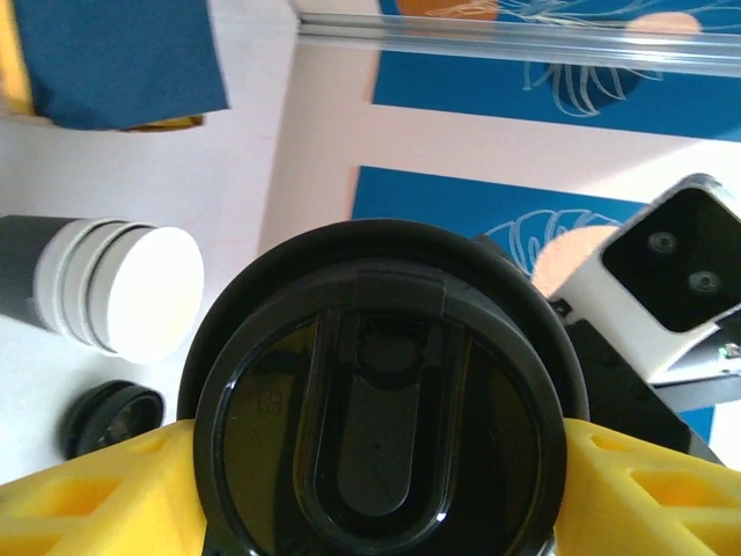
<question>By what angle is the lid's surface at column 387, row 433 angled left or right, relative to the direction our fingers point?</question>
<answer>0 degrees</answer>
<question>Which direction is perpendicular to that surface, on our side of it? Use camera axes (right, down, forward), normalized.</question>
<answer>[-0.02, 0.07, -1.00]</answer>
